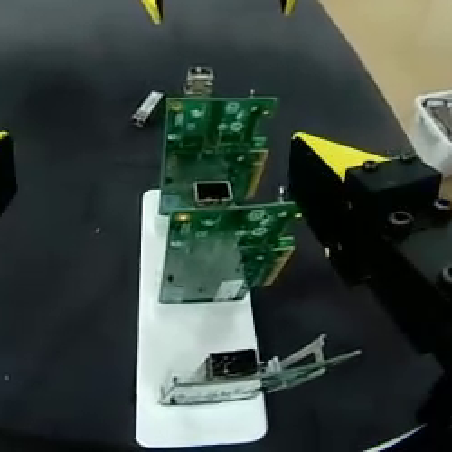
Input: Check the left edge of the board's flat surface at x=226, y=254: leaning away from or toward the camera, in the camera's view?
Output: Toward the camera
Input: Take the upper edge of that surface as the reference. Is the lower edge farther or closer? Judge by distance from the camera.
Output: Farther
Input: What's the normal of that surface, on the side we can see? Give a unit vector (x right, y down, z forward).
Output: x=0.14, y=0.84, z=-0.53
